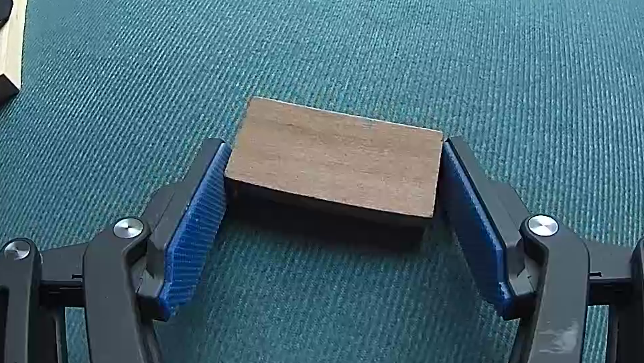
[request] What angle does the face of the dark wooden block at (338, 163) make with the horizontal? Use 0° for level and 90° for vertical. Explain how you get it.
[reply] Normal (right, down, forward): [-0.05, -0.37, -0.93]
Up: [-0.08, -0.35, -0.93]
Result: 2°.
